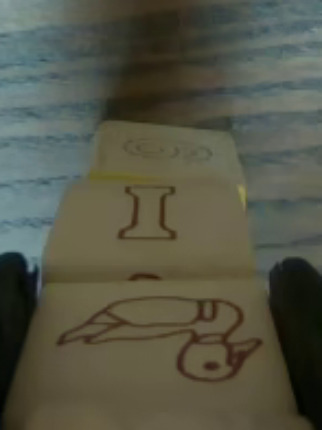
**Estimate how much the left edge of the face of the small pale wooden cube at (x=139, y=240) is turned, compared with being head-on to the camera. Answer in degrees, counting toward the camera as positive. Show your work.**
Normal (right, down, forward): (0.01, -0.88, -0.48)
Result: 0

